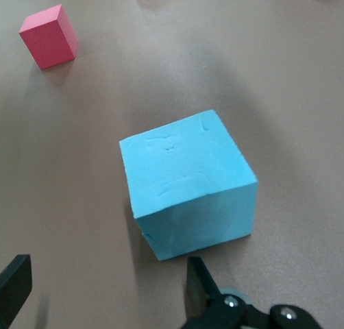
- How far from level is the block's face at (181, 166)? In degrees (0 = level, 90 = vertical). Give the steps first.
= Normal (right, down, forward): (-0.15, -0.62, -0.77)
Up: (-0.14, -0.62, -0.77)
Result: 0 degrees
